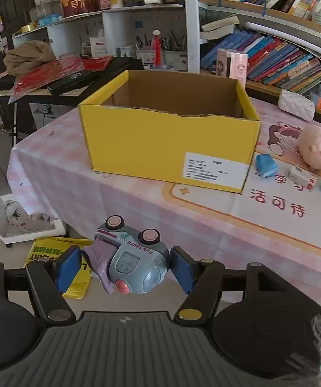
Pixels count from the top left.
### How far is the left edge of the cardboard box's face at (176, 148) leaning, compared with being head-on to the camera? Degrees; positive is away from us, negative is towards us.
9

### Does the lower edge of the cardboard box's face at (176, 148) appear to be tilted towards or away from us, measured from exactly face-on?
Away.

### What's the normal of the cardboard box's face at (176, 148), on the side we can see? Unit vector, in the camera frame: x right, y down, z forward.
[-0.20, 0.68, -0.70]

